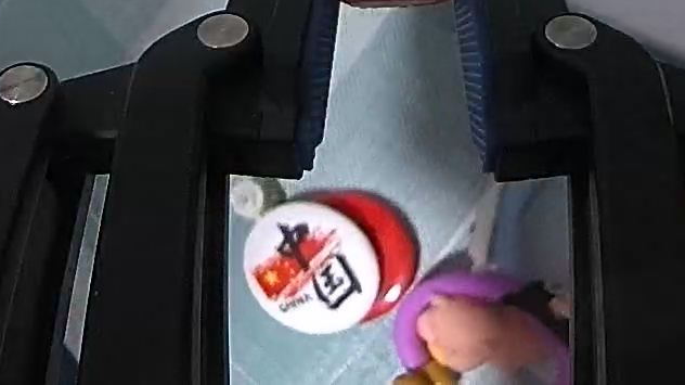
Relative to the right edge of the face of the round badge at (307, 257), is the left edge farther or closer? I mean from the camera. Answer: farther
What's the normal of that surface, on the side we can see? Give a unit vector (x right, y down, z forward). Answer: (-0.45, 0.01, -0.90)
